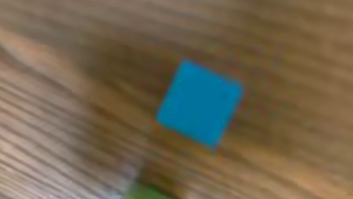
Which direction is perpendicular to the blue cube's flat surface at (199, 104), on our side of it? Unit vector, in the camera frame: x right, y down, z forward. (-0.06, -0.09, -0.99)
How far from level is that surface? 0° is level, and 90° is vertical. 5 deg
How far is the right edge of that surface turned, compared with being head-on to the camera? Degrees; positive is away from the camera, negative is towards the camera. 0
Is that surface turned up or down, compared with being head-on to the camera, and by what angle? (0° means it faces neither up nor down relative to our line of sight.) 5 deg up
